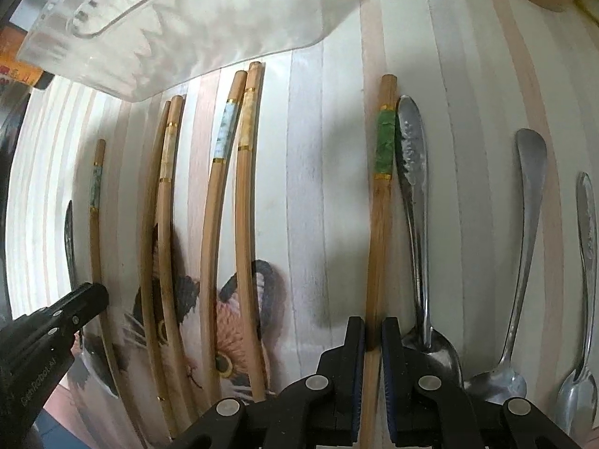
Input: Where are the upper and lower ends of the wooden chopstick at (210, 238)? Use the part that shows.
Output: (243, 71) and (214, 409)
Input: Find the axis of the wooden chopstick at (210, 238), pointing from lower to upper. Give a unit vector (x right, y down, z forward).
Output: [0.10, -0.99, 0.06]
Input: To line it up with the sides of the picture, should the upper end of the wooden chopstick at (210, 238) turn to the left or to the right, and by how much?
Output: Turn it to the left by 5 degrees.
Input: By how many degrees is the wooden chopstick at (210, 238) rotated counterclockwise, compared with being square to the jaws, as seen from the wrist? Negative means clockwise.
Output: -5
